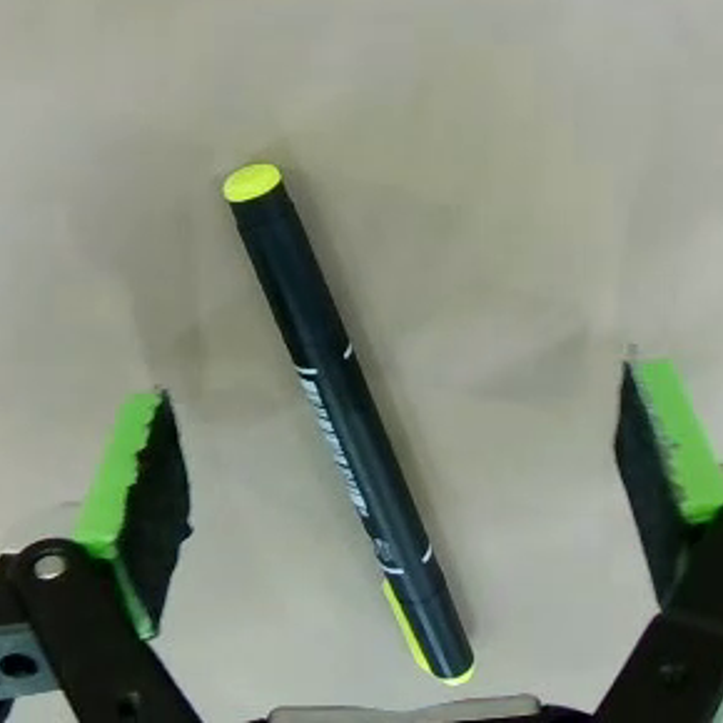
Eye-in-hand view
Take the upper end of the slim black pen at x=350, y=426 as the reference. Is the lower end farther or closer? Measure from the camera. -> farther
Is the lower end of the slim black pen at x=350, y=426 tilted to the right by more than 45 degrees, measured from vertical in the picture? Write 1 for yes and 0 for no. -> 0
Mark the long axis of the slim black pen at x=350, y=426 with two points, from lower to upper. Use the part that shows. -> x=458, y=684 and x=248, y=165
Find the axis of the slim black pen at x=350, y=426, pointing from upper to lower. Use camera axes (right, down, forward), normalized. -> [0.29, 0.79, 0.55]
